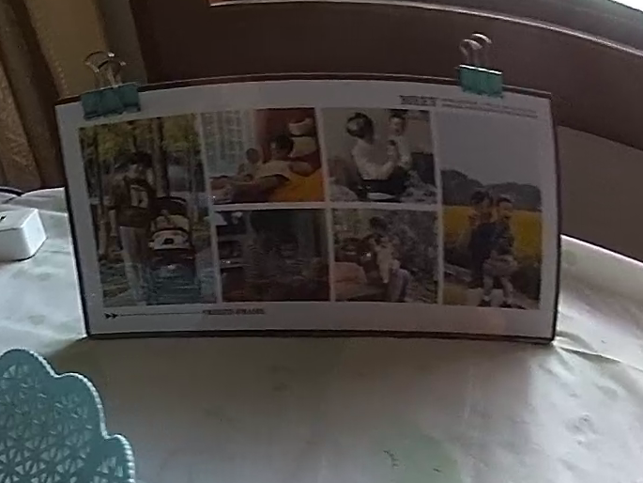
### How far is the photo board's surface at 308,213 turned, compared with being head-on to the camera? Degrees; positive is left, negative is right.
-5

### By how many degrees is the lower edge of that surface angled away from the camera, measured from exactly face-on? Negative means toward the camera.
4

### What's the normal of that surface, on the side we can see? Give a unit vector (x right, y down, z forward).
(0.10, 0.12, -0.99)

